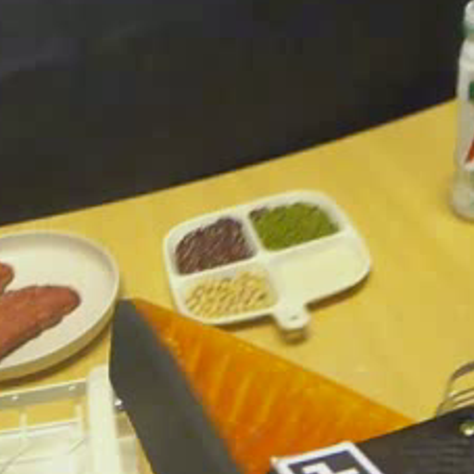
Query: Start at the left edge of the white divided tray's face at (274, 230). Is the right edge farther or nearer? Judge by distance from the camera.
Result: nearer
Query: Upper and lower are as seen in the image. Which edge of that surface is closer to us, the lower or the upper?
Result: the lower edge
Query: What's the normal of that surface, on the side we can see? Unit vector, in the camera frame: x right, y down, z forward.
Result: x=-0.14, y=-0.78, z=-0.61
